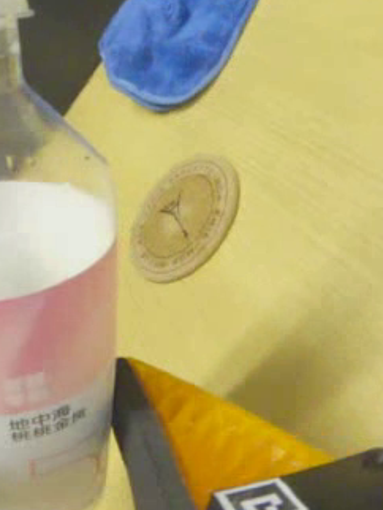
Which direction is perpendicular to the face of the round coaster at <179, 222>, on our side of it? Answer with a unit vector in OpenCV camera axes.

x=-0.68, y=-0.36, z=-0.64

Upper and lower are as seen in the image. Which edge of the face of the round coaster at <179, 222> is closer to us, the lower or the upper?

the lower edge

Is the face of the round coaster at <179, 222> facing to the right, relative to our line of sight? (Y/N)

N

